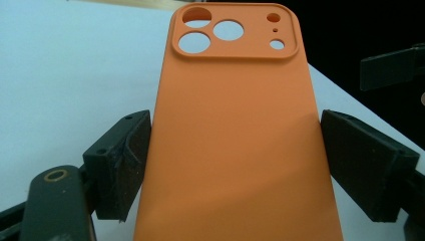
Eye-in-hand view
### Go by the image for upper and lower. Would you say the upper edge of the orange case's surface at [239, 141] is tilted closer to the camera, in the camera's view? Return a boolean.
False

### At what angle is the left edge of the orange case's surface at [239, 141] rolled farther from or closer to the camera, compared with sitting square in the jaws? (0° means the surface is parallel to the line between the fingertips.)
1 degree farther.

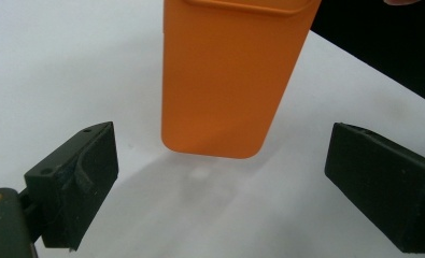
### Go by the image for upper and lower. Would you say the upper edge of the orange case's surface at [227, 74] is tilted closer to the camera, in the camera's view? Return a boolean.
True

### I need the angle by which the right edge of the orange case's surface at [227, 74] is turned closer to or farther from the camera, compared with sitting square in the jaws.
1 degree farther.

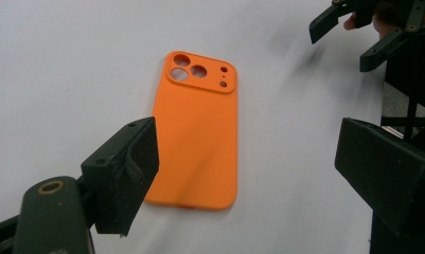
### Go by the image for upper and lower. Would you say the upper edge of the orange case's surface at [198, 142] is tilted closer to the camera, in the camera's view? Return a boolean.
False

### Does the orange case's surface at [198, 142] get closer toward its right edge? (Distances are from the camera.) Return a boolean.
False

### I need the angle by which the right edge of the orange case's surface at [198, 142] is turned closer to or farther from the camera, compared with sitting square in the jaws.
15 degrees farther.

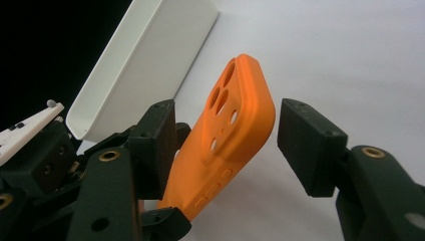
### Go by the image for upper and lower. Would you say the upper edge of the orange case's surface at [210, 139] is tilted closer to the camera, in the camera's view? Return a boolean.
False

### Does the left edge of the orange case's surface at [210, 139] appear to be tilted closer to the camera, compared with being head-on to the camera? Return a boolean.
False

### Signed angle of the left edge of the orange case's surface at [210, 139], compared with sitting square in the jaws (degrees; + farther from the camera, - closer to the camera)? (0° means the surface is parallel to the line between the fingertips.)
64

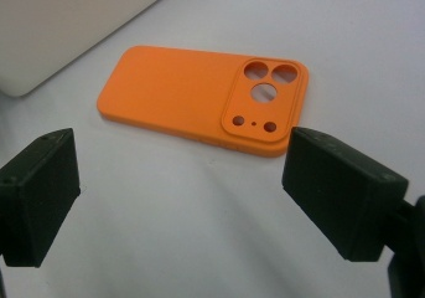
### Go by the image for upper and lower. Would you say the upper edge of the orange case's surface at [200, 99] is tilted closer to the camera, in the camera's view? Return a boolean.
False

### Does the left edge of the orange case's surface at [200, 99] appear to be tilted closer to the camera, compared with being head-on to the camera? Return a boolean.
False

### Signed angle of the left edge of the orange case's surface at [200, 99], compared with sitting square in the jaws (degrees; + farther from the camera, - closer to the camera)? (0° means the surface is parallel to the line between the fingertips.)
16

